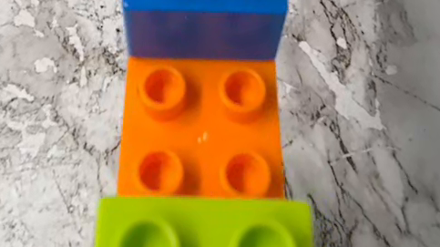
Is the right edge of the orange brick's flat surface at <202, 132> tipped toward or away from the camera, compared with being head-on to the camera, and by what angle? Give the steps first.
Normal (right, down, forward): x=-0.02, y=-0.38, z=-0.92
Result: Toward by 3 degrees
